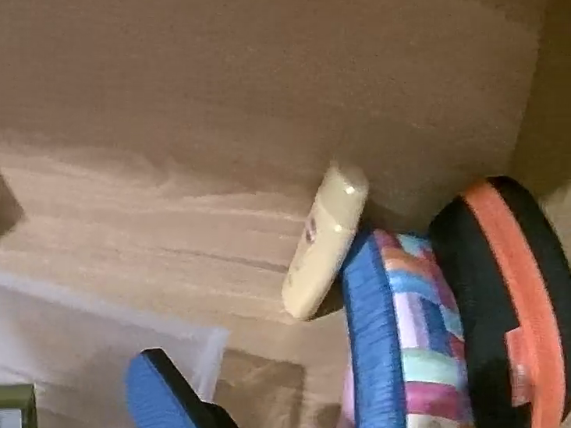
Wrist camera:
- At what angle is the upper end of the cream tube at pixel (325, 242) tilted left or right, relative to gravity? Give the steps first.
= Ends: upper (350, 164); lower (293, 317)
Axis, lower to upper (right, down, forward): (0.27, -0.81, -0.53)
Up: (0.29, -0.79, -0.53)
Result: Left by 2°.
